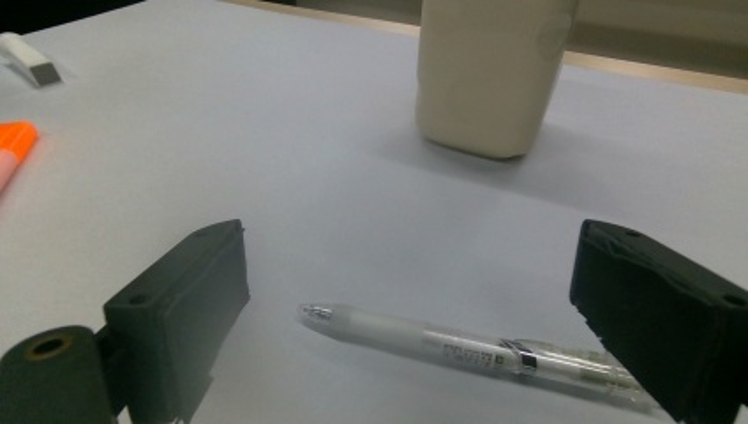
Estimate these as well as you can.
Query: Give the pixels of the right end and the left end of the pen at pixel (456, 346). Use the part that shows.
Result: (655, 384) and (297, 314)
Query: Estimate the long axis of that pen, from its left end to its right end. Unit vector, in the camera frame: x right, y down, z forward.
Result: [0.97, 0.14, -0.18]
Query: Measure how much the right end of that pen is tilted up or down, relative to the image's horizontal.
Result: down by 11 degrees
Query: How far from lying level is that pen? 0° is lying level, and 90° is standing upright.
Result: 1 degree
